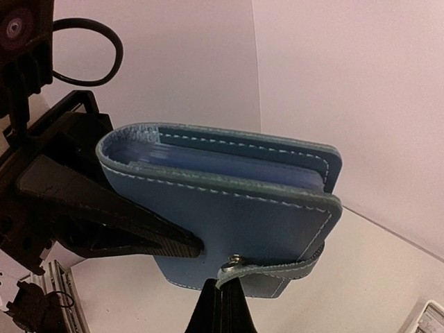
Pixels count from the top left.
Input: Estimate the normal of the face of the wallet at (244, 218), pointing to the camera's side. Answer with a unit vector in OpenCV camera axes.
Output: x=-0.26, y=0.66, z=-0.70
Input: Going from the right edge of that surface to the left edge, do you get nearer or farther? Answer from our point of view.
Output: farther
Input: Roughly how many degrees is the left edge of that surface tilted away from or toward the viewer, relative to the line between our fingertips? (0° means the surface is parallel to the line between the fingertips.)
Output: 17° away from the viewer
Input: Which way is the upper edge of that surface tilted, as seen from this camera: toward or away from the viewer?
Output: toward the viewer
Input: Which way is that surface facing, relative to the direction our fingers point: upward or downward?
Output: downward
